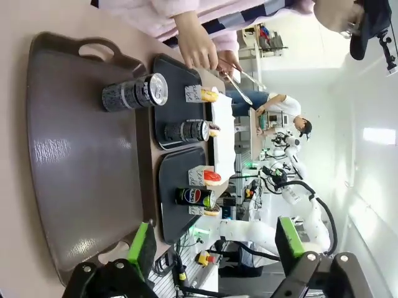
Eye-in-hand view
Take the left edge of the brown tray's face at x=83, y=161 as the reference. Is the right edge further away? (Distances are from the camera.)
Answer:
Yes
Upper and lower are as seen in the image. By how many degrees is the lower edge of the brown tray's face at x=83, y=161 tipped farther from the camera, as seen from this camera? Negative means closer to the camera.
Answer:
2
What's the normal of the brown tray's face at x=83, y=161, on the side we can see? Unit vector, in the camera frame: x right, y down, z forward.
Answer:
[0.93, 0.00, -0.37]
